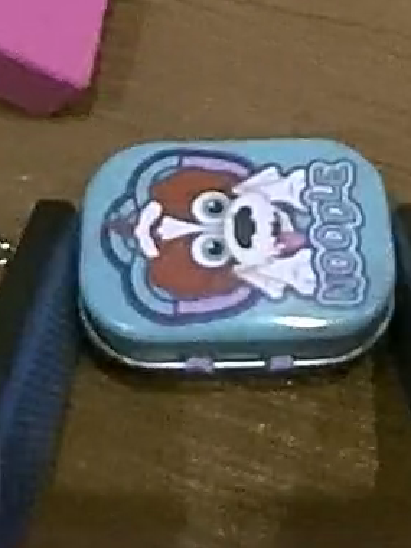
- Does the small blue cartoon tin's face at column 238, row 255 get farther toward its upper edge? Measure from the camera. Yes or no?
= yes
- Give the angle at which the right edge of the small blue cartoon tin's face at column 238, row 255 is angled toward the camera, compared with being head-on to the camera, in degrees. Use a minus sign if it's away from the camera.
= 0
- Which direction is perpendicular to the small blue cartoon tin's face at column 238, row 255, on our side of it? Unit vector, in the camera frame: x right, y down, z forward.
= x=-0.03, y=-0.32, z=-0.95
